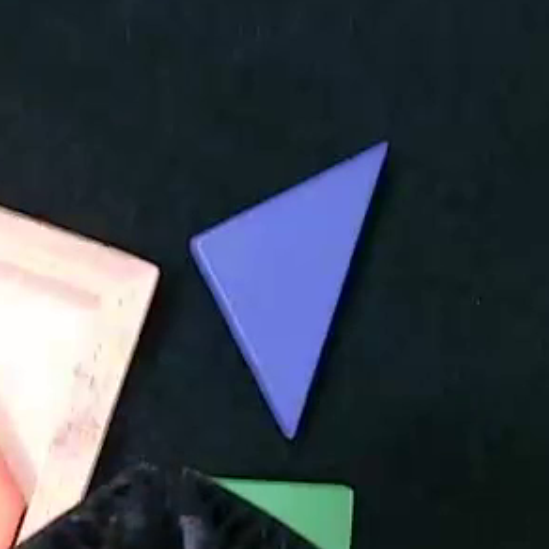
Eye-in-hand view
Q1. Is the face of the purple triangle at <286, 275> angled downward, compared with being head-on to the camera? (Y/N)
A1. N

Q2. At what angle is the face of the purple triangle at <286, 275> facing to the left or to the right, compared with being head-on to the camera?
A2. To the right by 11 deg

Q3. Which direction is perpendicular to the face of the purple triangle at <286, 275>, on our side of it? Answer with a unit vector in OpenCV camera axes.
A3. (0.18, -0.16, -0.97)

